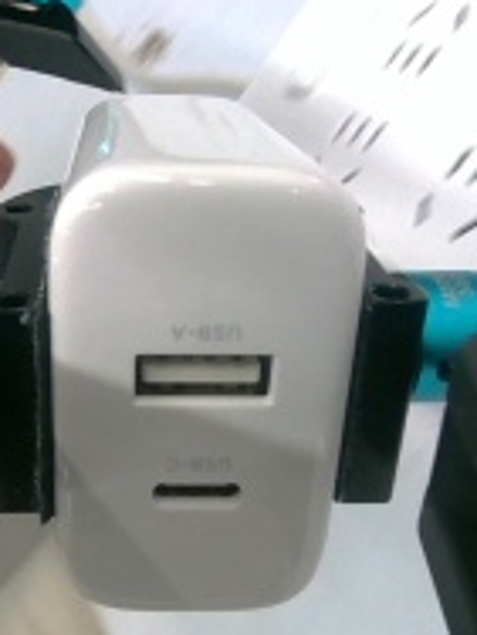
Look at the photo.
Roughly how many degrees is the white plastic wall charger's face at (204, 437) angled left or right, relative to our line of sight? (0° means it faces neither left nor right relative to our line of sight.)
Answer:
7° right
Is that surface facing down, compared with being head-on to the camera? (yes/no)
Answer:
yes
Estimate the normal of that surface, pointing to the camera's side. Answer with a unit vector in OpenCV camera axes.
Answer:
x=0.15, y=0.38, z=-0.91
